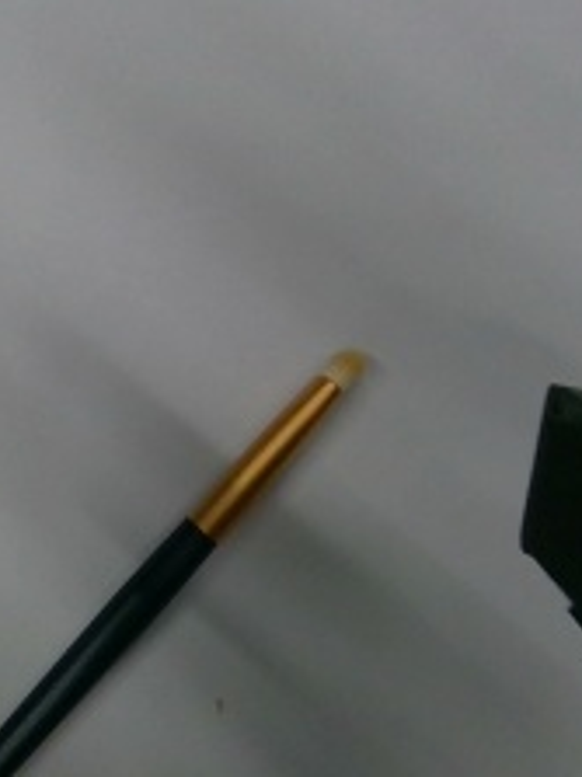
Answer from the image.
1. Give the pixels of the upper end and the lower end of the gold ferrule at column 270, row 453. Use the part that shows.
column 336, row 375 and column 204, row 530
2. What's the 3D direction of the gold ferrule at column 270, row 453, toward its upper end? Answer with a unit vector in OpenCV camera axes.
(0.64, -0.76, 0.12)
